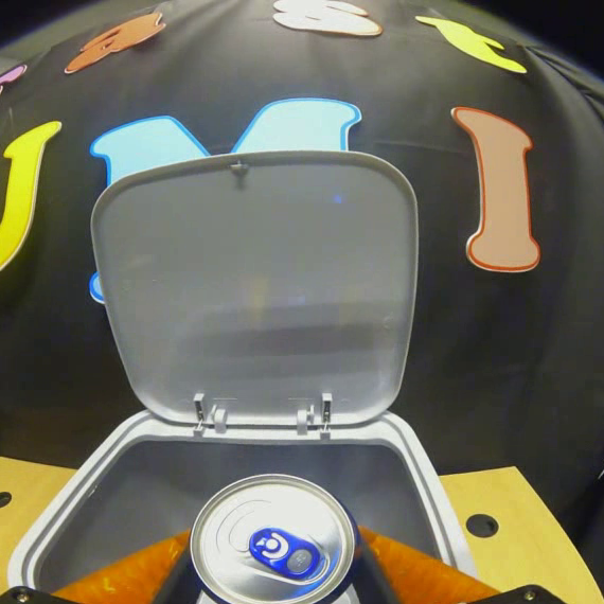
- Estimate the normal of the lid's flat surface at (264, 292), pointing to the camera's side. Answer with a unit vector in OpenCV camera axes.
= [0.00, 0.25, -0.97]
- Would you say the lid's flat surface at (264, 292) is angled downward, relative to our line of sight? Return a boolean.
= True
